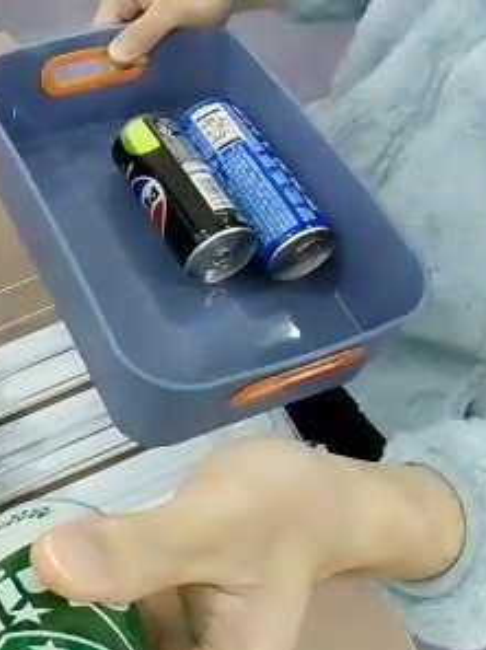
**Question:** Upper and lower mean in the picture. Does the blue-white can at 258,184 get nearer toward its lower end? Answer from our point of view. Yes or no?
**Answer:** yes

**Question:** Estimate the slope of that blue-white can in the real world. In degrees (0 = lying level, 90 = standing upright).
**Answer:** 0 deg

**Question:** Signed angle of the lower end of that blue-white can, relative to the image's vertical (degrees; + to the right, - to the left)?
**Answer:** 36

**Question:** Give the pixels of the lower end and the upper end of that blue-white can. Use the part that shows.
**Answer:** 317,268 and 197,104

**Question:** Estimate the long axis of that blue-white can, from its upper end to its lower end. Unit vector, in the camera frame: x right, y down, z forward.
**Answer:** (0.47, 0.79, -0.40)

